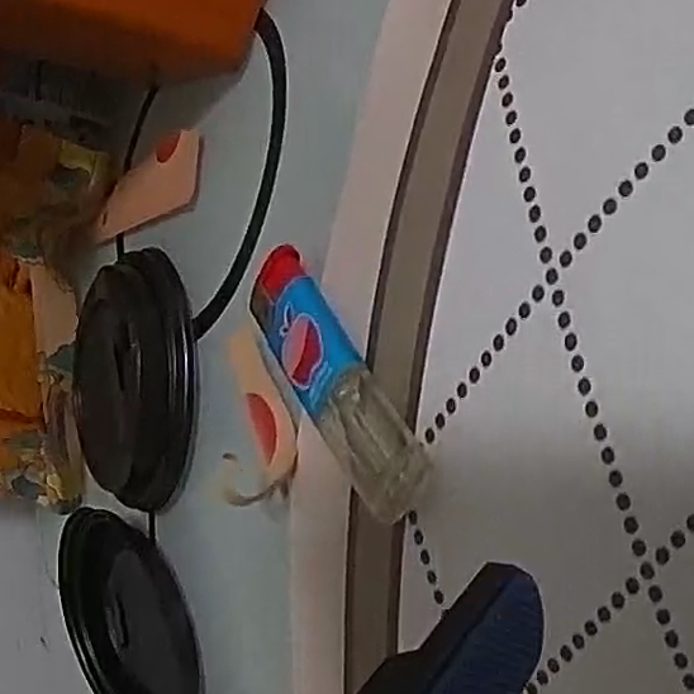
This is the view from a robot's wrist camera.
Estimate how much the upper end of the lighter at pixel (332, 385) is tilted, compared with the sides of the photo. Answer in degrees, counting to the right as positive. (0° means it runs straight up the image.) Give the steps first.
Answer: Ends: upper (259, 260); lower (414, 506)
Result: -32
